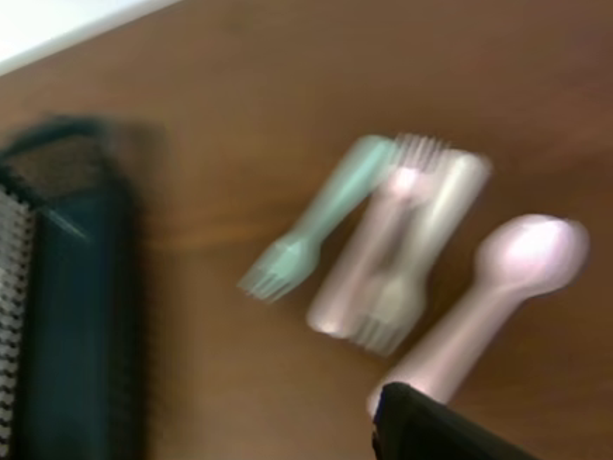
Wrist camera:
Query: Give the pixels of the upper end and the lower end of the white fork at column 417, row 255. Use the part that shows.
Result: column 471, row 154 and column 366, row 349
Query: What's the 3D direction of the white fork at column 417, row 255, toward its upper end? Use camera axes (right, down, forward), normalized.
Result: [0.46, -0.81, 0.36]
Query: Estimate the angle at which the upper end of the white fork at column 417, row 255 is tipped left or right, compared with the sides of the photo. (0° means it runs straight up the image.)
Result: Right by 28 degrees.
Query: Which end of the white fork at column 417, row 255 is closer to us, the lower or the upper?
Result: The lower end.
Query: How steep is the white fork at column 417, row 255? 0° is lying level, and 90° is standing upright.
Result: 0 degrees.
